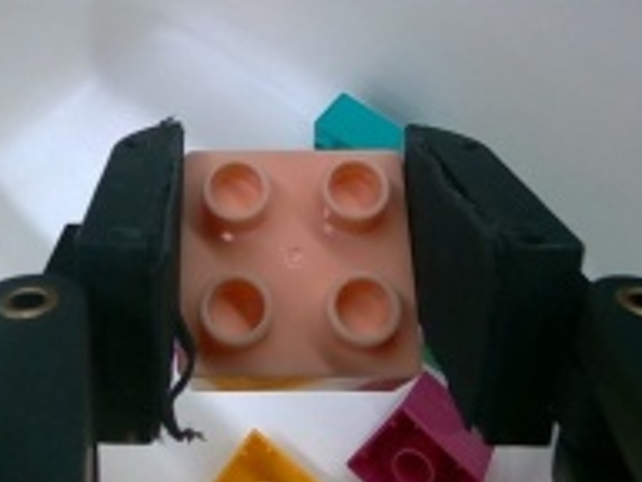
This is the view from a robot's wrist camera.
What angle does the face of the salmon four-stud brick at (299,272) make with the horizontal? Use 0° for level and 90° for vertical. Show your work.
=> Normal (right, down, forward): x=0.09, y=-0.28, z=-0.96
Up: x=0.04, y=-0.42, z=-0.91
Result: 9 deg
